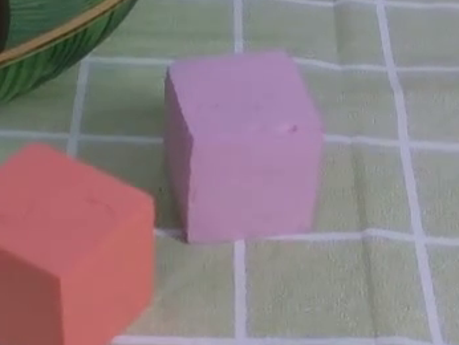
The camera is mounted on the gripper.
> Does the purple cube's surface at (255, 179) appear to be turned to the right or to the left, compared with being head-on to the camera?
Right
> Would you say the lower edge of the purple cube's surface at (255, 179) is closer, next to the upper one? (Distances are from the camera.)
Nope
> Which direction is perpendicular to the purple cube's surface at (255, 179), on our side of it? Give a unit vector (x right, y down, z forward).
(0.22, 0.62, -0.75)
